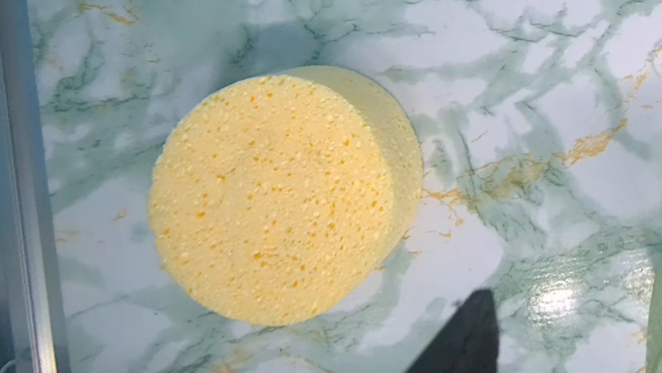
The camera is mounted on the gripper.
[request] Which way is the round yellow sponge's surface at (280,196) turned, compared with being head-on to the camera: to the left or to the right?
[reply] Left
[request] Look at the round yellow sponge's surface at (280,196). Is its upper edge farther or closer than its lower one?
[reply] Closer
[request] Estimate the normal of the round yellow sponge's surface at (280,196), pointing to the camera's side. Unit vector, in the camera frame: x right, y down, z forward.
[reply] [-0.43, 0.27, -0.86]
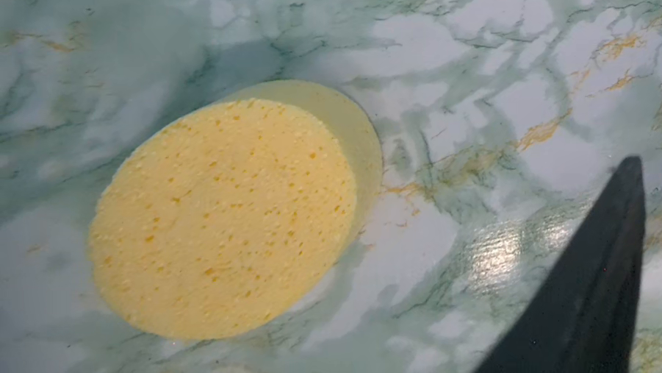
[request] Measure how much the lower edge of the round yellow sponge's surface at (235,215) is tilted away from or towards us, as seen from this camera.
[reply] Away by 22 deg
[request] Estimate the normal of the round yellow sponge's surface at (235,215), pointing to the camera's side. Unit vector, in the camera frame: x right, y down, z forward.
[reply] [-0.31, 0.34, -0.89]
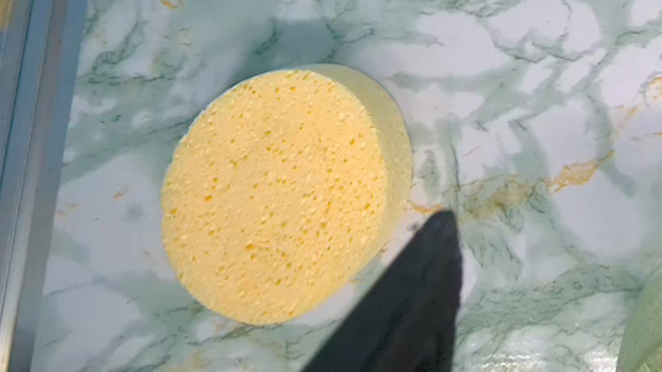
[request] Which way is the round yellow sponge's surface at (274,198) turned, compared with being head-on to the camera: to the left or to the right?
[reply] Left
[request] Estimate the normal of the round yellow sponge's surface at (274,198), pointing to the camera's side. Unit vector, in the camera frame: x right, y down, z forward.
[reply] [-0.37, 0.19, -0.91]
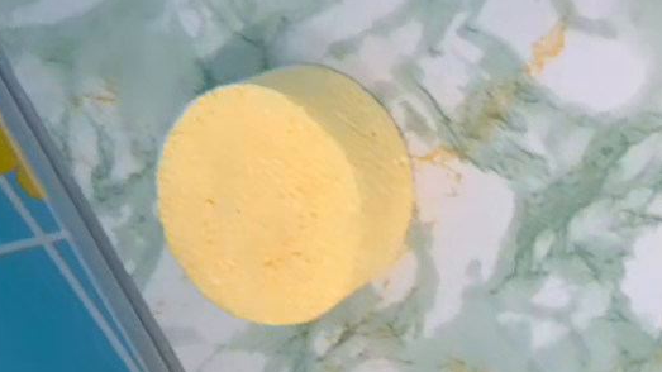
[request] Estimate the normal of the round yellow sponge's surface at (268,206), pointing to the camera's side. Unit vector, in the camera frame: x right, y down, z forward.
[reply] [-0.60, 0.30, -0.74]
